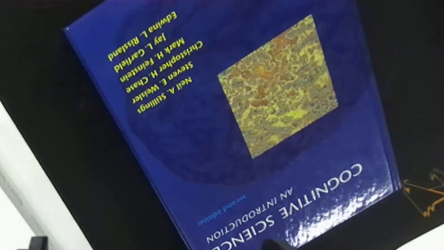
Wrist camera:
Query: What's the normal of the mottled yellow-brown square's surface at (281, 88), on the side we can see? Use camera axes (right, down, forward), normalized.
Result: [0.46, 0.22, -0.86]
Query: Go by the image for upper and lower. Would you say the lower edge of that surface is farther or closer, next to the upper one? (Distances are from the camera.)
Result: Farther
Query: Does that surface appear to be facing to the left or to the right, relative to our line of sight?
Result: To the right
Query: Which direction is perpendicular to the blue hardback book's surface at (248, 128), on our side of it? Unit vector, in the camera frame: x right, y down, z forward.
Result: [0.46, 0.22, -0.86]
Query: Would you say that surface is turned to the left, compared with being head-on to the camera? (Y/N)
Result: N
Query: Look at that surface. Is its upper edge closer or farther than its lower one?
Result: Closer
